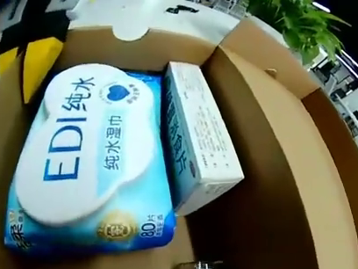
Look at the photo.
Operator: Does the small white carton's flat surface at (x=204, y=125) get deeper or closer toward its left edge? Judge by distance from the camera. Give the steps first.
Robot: Normal (right, down, forward): x=0.28, y=-0.64, z=-0.72
Result: Closer.
